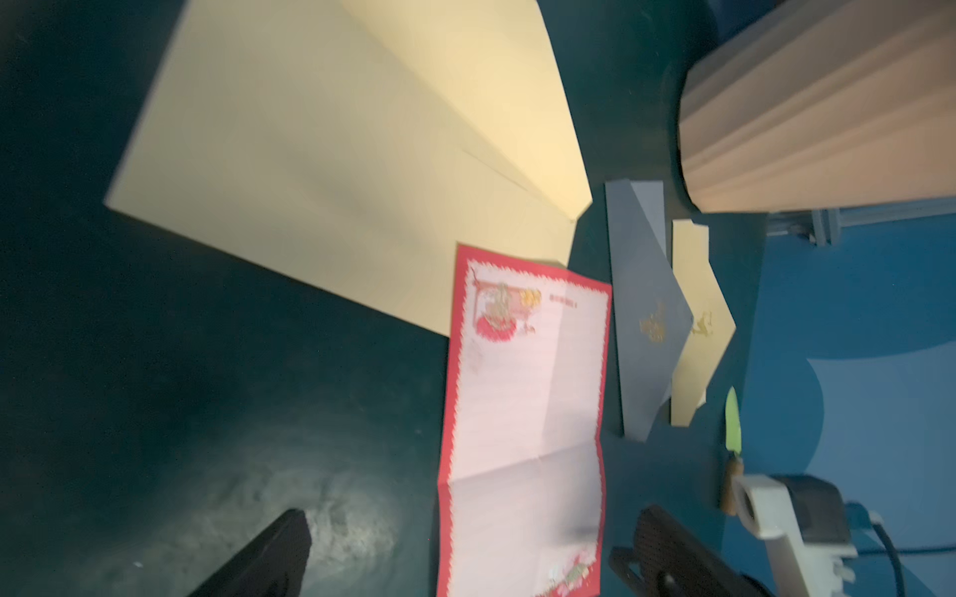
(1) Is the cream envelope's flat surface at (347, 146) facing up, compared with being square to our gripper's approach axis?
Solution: yes
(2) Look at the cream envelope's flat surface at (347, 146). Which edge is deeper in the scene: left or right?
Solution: right
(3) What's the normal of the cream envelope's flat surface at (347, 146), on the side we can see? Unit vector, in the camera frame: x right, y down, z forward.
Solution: (0.64, 0.03, -0.77)
